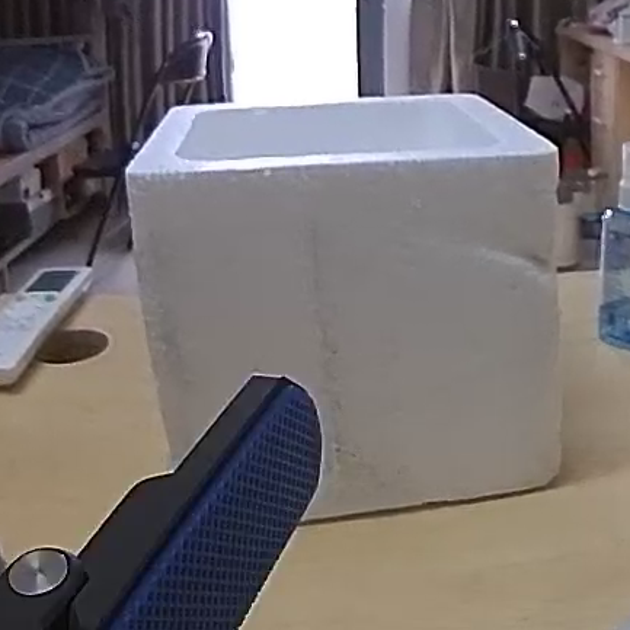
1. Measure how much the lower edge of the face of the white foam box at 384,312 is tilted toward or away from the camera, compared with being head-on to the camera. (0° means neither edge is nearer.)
Away by 22 degrees
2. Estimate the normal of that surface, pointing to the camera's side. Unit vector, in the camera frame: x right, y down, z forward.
x=0.06, y=0.37, z=-0.93
